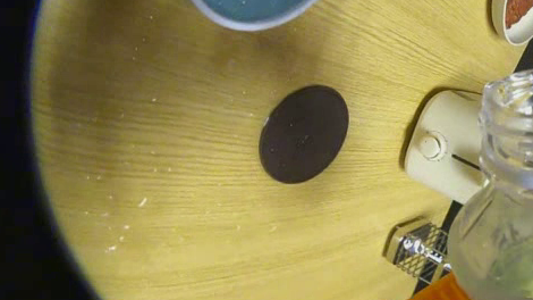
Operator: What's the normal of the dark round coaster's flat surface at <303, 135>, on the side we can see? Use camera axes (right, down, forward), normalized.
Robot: x=0.52, y=0.44, z=-0.73
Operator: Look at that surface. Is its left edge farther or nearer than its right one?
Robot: Nearer.
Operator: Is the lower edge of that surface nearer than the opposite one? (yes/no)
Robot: No.
